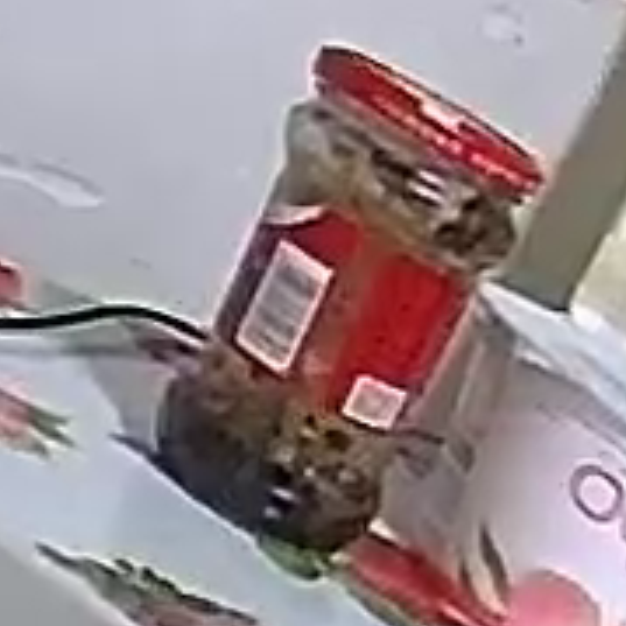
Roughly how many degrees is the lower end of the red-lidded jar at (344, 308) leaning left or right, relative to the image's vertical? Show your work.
Ends: lower (248, 525); upper (434, 90)
Result: 23 degrees left
